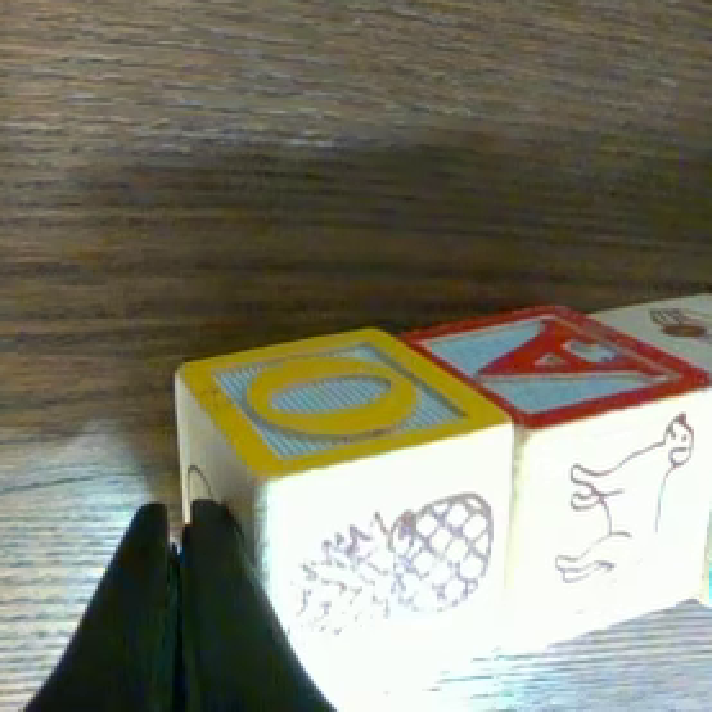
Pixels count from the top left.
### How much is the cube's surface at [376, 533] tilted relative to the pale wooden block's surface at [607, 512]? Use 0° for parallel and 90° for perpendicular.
2 degrees

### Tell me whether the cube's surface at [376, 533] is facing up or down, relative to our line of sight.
down

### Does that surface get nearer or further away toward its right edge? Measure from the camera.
further away

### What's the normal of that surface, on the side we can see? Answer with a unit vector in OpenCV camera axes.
(0.44, 0.36, -0.82)

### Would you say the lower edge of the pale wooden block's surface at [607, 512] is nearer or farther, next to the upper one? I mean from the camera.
farther

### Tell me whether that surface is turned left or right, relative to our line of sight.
right

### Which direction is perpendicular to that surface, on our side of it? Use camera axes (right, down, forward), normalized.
(0.48, 0.34, -0.81)

